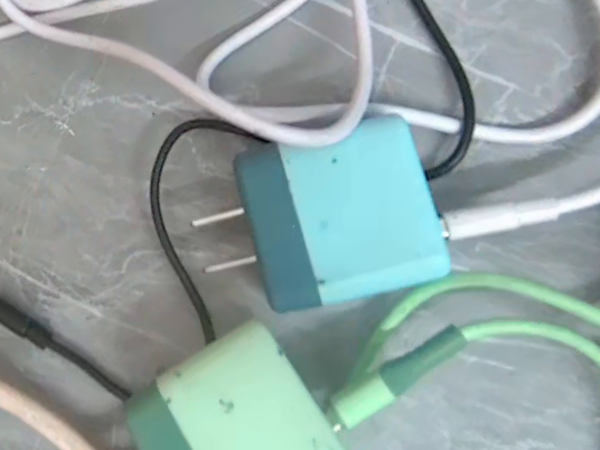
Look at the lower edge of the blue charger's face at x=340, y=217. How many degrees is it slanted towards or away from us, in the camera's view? 0°
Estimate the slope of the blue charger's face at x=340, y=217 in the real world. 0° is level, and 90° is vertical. 5°
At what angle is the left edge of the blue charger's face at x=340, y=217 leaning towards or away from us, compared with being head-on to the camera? Towards us by 4°
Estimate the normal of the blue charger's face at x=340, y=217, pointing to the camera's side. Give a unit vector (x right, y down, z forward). (0.02, 0.02, -1.00)
